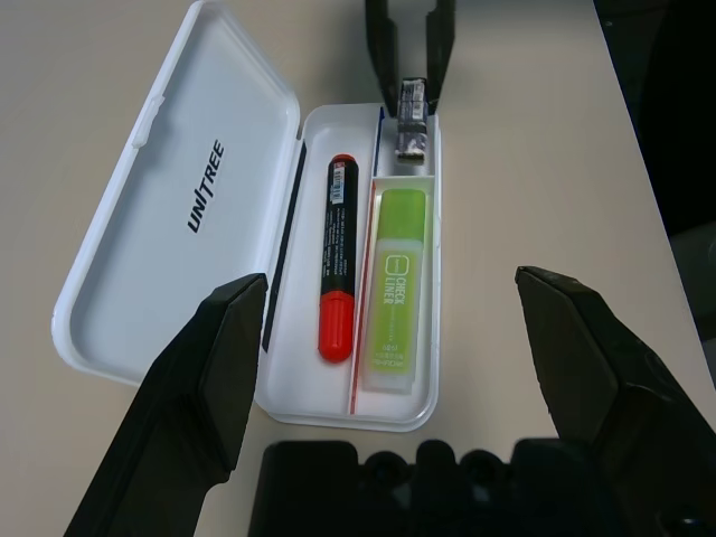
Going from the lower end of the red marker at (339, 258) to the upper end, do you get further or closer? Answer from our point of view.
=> Further
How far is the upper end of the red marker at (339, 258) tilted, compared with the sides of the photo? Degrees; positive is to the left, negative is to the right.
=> -3
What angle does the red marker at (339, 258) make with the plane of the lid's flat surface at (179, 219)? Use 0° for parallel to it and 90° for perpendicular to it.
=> 5°
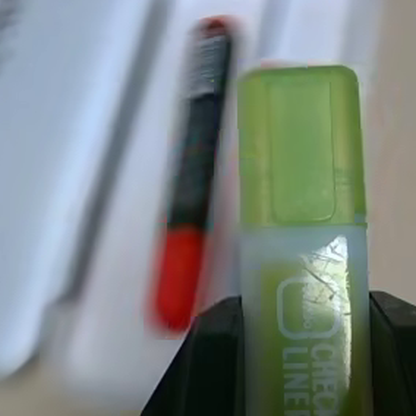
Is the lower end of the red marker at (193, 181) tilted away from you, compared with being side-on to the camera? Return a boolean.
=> False
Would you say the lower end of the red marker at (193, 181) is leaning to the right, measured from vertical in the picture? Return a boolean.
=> False
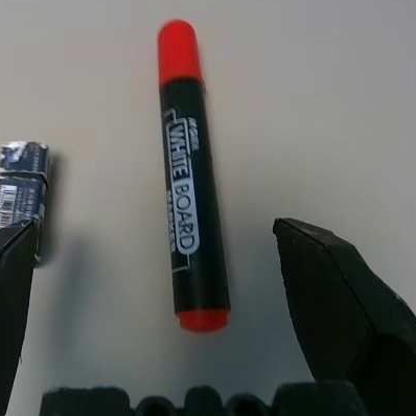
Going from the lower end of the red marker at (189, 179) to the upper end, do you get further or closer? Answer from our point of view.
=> Further
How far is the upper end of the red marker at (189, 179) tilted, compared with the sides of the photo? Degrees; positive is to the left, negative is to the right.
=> 5
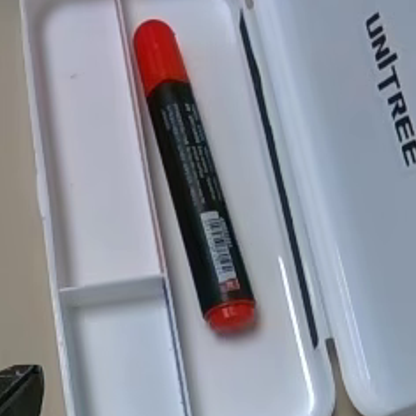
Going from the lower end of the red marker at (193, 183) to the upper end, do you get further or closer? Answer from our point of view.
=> Further
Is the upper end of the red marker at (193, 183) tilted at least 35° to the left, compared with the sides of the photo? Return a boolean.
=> False
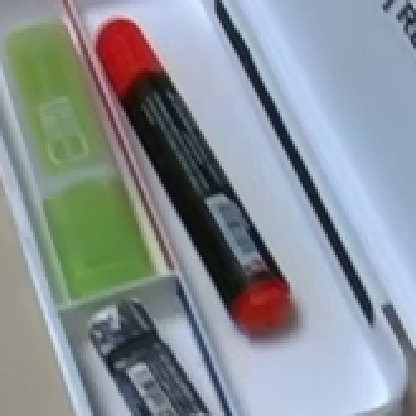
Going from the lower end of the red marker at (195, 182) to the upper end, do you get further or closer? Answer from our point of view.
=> Further
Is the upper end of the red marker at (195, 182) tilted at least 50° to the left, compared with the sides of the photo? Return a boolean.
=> False
